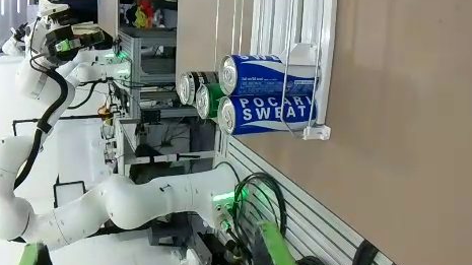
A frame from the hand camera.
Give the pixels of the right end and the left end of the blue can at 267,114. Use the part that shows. 316,114 and 218,115
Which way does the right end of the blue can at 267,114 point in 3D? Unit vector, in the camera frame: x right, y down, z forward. x=0.88, y=-0.03, z=0.47
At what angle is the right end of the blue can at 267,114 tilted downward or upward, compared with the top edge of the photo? Upward by 1°
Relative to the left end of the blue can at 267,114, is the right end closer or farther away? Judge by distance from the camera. Farther away
